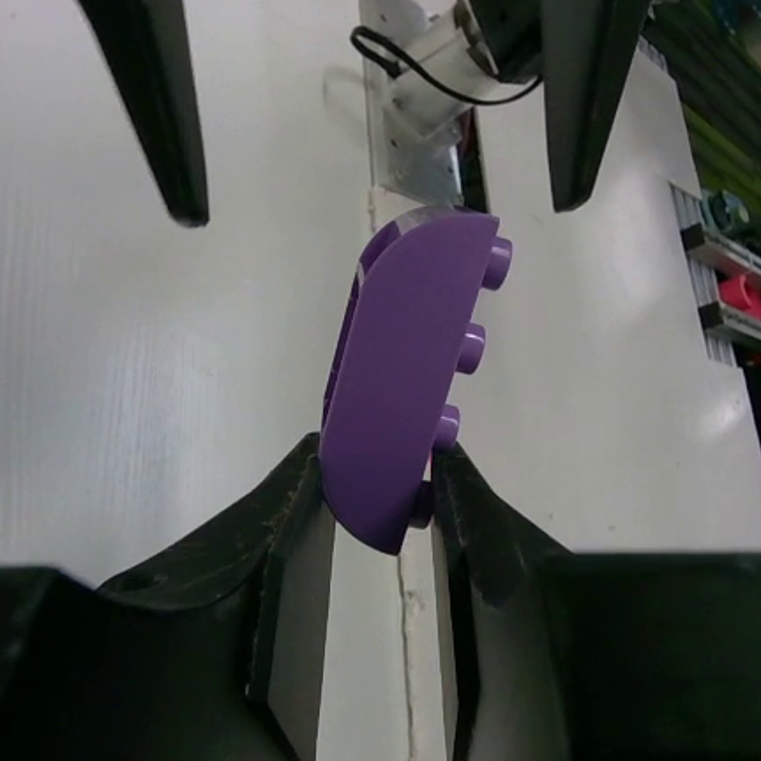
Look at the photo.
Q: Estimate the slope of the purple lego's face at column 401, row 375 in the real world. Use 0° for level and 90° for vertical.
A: 49 degrees.
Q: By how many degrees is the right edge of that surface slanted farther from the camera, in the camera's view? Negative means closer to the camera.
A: 4
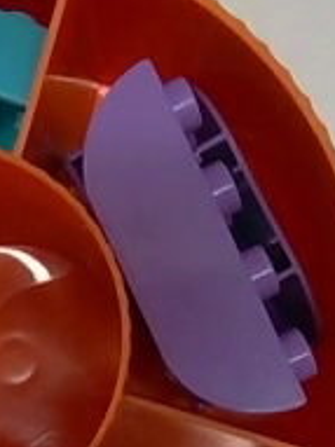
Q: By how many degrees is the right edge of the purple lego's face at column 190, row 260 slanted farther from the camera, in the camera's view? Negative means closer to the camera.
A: 4
